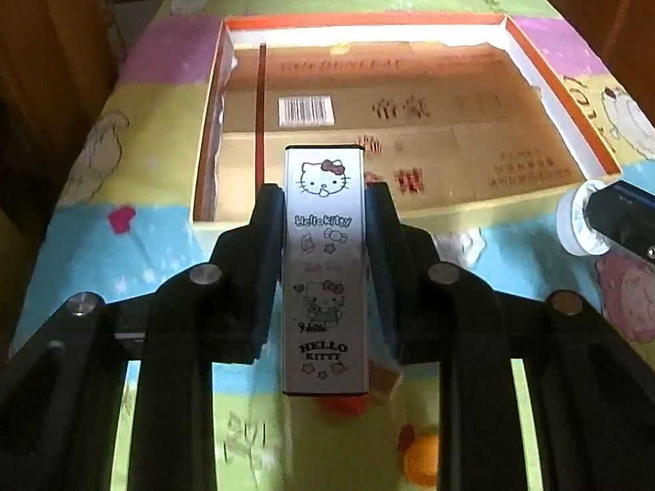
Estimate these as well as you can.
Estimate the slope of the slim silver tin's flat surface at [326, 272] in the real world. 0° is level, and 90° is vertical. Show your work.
Normal (right, down, forward): x=0.08, y=-0.16, z=-0.98
Up: x=0.04, y=-0.46, z=-0.89
Result: 18 degrees.

